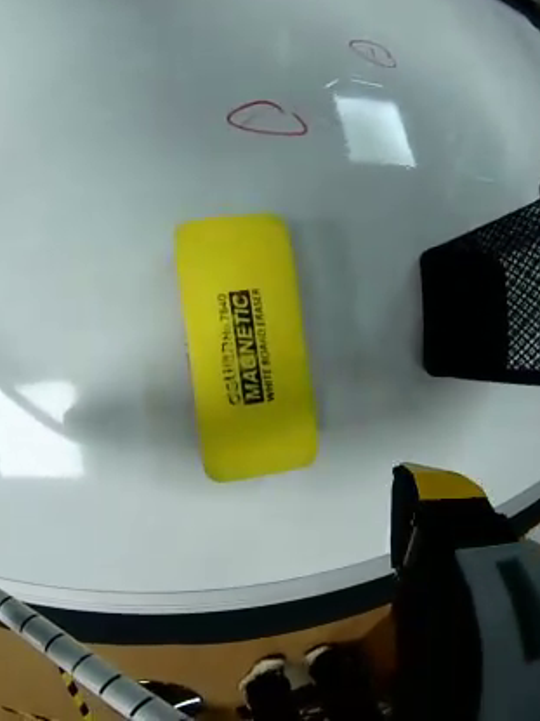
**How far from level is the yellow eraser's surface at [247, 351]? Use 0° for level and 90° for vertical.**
1°

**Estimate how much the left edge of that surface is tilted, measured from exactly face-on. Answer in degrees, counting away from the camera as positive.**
-9

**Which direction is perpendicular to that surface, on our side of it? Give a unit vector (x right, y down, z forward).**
[0.21, 0.01, -0.98]

